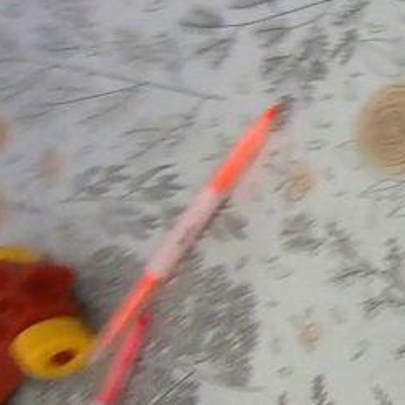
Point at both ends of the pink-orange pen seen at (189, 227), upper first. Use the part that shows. (279, 106) and (94, 356)
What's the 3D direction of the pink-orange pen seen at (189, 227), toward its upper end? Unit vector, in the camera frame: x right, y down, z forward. (0.54, -0.80, -0.27)
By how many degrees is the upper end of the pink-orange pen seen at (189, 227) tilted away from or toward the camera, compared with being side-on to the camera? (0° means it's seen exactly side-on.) 18 degrees toward
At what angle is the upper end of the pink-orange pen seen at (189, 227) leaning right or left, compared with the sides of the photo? 37 degrees right
